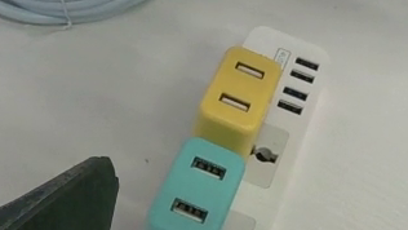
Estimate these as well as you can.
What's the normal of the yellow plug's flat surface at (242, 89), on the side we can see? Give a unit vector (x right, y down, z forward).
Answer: [0.13, -0.52, -0.84]
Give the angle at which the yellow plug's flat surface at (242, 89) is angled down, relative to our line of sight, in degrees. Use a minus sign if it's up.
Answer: -35
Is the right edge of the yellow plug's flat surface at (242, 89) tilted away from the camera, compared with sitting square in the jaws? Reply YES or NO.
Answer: YES
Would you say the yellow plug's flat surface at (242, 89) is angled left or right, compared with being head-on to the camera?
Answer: right
